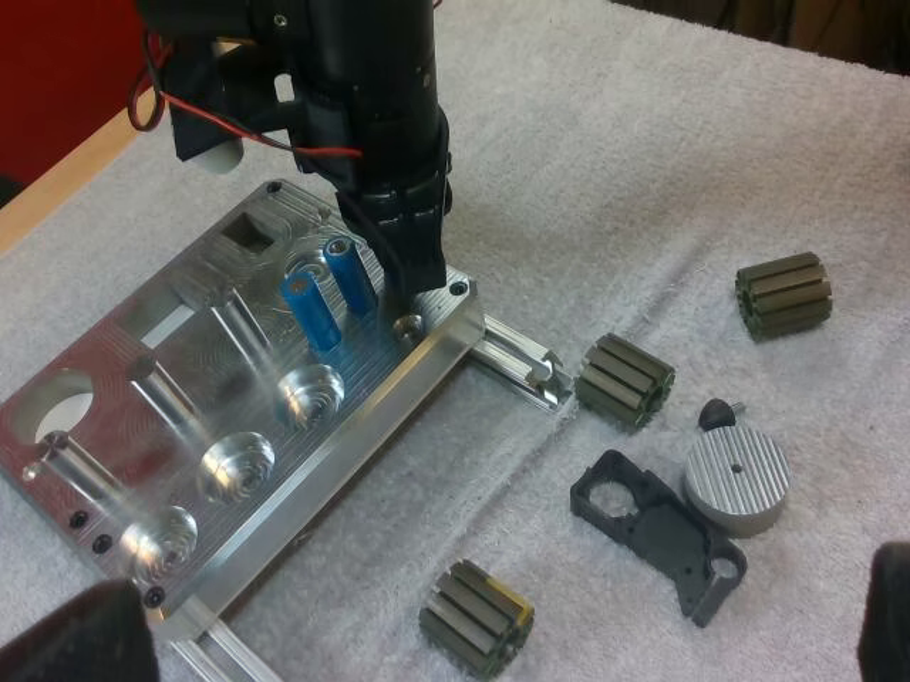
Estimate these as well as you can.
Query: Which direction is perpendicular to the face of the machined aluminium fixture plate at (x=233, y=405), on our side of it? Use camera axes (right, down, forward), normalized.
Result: x=-0.20, y=-0.56, z=-0.80
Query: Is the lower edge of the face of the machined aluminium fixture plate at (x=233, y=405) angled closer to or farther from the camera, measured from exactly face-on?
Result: Closer.
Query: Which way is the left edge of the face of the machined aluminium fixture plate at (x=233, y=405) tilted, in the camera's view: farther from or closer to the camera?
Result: Farther.
